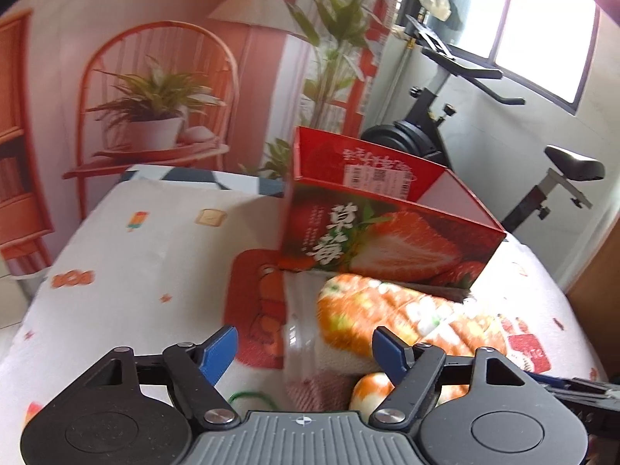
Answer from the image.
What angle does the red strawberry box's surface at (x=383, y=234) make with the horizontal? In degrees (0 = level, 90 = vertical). 89 deg
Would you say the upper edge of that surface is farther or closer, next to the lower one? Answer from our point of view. closer
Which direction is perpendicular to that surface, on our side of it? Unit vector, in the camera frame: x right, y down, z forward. [0.02, 0.57, -0.82]
